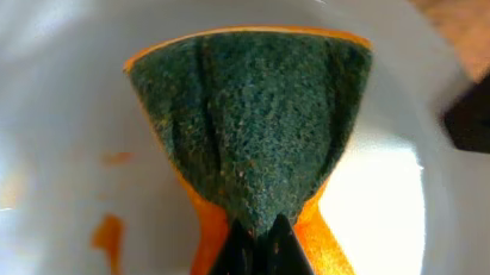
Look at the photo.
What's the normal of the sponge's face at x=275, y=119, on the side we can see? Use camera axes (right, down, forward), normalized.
x=0.07, y=-0.18, z=-0.98

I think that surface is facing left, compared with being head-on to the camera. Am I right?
no

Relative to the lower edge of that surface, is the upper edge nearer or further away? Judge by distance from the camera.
further away

